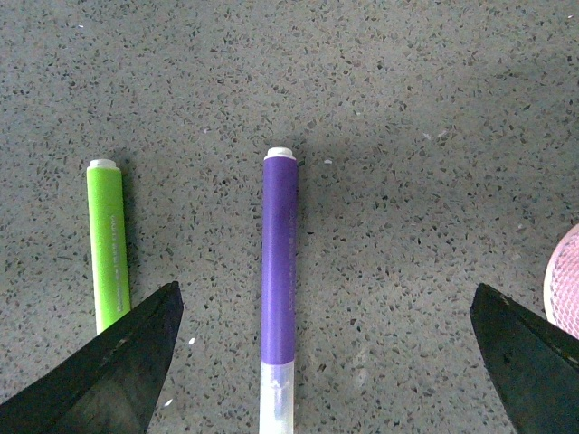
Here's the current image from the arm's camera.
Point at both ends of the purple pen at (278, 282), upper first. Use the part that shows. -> (283, 147) and (274, 433)
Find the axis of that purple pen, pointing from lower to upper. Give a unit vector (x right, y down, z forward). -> x=0.03, y=-0.99, z=0.11
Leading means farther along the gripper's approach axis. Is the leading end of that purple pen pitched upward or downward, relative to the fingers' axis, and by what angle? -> Upward by 55 deg.
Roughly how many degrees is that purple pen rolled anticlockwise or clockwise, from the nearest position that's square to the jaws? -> Clockwise by 1 deg.
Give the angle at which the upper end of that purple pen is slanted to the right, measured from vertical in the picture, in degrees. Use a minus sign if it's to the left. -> 2
